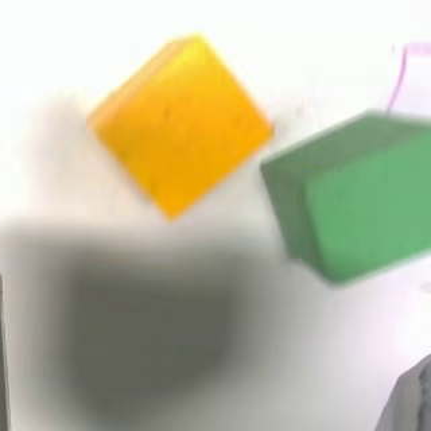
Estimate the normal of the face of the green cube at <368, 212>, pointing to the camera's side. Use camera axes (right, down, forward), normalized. x=0.22, y=0.25, z=-0.94
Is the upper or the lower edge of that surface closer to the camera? upper
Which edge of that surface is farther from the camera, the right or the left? right
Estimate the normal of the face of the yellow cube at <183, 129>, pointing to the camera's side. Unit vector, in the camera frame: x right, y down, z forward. x=0.26, y=0.21, z=-0.94
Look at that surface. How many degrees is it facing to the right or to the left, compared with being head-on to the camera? 12° right
